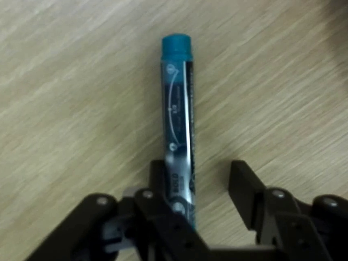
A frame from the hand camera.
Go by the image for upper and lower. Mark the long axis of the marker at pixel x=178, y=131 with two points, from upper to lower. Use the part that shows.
x=177, y=34 and x=180, y=226
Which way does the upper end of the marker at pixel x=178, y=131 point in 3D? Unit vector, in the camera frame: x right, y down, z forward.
x=-0.02, y=-0.99, z=-0.12
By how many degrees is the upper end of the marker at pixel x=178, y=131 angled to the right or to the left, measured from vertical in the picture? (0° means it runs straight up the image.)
1 degree left.
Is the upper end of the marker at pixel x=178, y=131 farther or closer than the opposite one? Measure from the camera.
Closer.
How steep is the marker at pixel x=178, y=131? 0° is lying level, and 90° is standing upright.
6 degrees.
